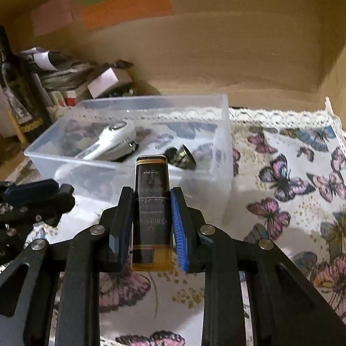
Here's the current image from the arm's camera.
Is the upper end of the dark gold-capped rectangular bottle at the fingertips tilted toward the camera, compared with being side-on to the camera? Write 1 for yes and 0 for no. 0
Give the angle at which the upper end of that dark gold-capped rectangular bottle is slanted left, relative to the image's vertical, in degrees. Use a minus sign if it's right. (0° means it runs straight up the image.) -1
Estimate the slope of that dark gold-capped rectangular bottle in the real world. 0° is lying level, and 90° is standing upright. 13°
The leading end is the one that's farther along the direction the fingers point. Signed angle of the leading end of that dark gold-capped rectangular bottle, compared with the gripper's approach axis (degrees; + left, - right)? -1
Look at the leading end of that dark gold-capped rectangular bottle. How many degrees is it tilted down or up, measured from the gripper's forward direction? up by 36°
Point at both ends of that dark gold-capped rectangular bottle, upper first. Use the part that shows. (152, 155) and (151, 270)
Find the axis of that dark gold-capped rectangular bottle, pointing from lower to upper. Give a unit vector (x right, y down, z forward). (-0.06, -0.85, 0.52)
